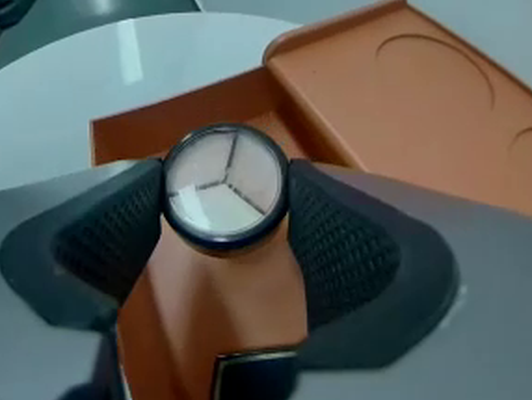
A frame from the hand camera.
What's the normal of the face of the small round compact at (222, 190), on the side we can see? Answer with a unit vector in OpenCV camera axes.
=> x=0.07, y=-0.14, z=-0.99
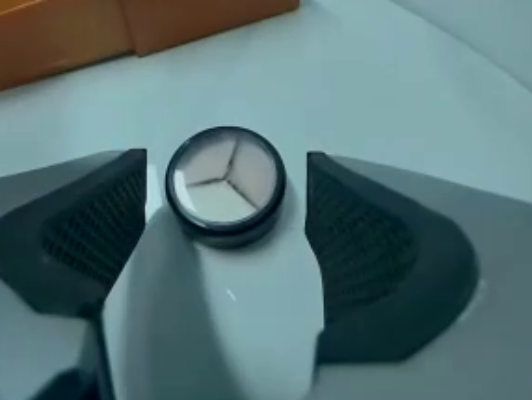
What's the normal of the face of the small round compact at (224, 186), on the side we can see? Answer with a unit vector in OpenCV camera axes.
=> x=0.04, y=-0.37, z=-0.93
